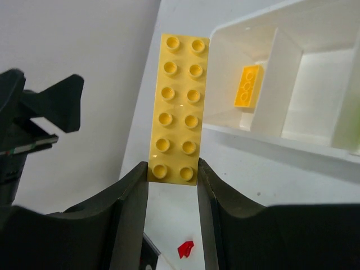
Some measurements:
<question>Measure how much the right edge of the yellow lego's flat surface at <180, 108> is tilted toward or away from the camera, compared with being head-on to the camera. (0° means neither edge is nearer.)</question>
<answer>0°</answer>
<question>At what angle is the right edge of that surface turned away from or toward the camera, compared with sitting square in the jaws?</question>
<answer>away from the camera by 1°</answer>
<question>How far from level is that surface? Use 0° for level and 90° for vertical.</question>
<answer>57°</answer>
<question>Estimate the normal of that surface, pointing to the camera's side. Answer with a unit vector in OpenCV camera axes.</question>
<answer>[0.00, -0.04, -1.00]</answer>
